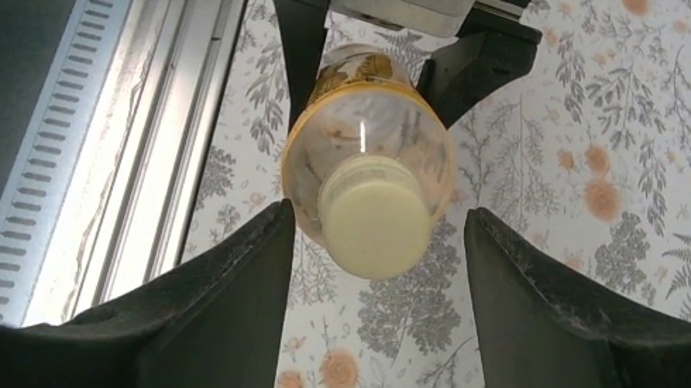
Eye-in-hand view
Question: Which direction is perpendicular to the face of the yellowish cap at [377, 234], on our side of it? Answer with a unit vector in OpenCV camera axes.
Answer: (-0.01, 0.38, -0.92)

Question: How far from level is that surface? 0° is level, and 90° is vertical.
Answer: 38°

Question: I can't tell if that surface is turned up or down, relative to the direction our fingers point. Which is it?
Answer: up

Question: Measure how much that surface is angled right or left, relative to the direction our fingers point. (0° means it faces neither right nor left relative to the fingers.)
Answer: right by 4°

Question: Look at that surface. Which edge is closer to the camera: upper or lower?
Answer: upper

